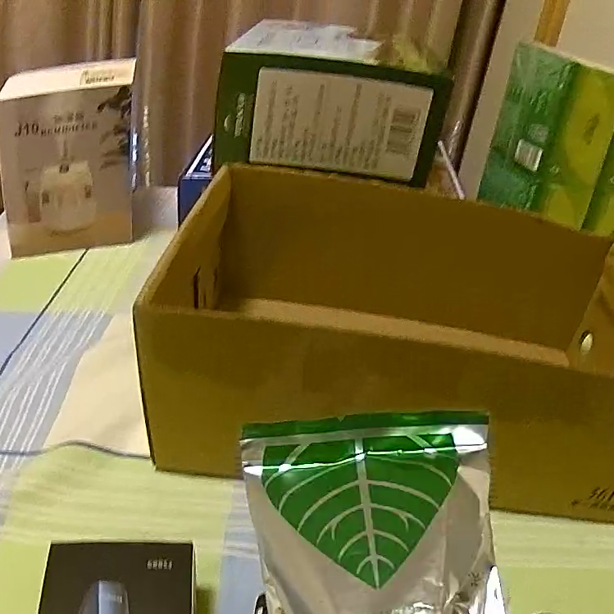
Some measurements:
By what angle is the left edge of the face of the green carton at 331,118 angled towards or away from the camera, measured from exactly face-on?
Away from the camera by 1°
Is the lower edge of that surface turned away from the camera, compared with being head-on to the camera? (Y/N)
Y
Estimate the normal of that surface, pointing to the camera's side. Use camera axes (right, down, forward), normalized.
(-0.04, 0.54, -0.84)
